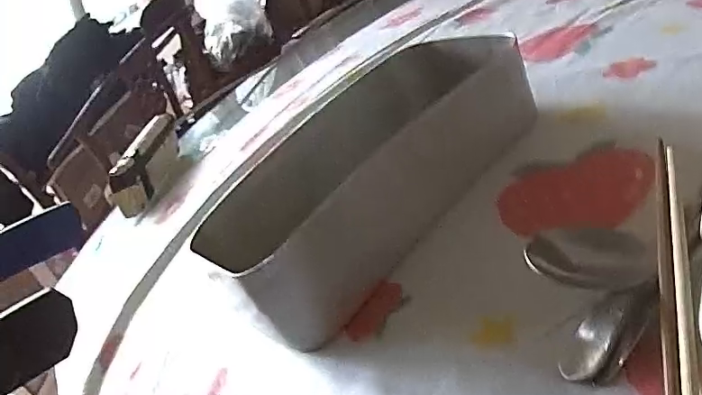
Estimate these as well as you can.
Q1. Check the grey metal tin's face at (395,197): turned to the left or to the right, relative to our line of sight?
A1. To the right

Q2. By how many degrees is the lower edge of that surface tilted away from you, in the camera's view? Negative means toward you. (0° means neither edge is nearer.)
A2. 10

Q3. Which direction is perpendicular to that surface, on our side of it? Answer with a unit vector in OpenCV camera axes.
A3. [0.56, 0.13, -0.82]

